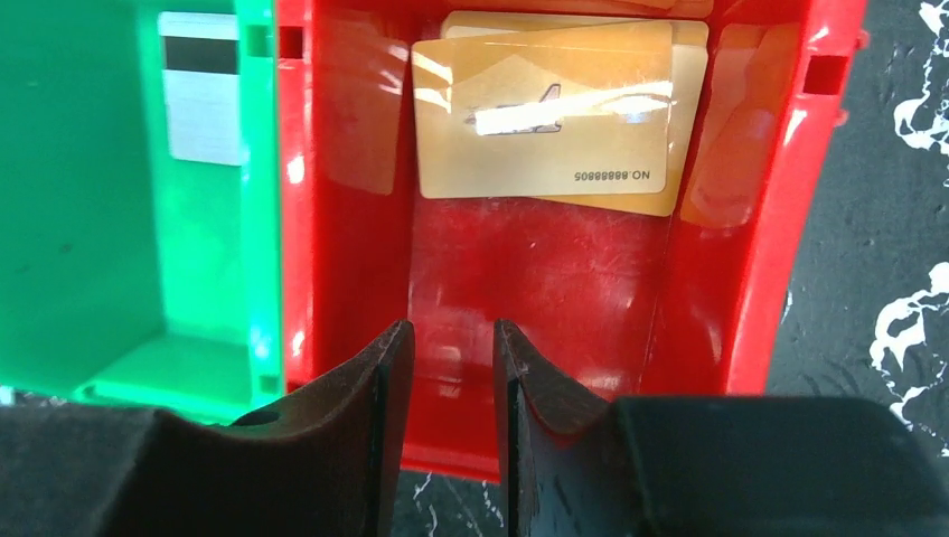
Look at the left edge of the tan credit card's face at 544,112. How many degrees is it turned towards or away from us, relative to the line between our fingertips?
11° away

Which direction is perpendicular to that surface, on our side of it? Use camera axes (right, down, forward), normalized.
[-0.17, 0.29, -0.94]

